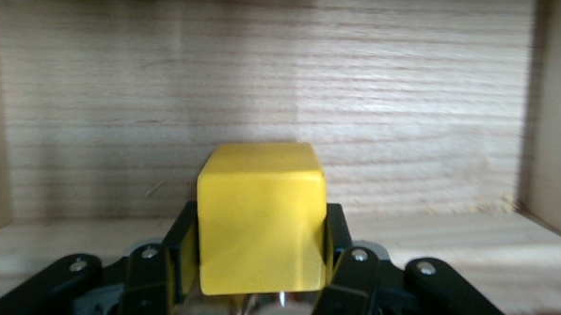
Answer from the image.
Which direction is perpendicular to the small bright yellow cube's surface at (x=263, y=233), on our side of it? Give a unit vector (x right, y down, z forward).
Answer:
(0.01, 0.21, -0.98)
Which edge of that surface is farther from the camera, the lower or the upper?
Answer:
the lower edge
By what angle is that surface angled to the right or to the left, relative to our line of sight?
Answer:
2 deg to the left
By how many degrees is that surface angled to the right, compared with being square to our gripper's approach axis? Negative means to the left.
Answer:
1
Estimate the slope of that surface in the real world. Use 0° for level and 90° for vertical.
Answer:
5 deg
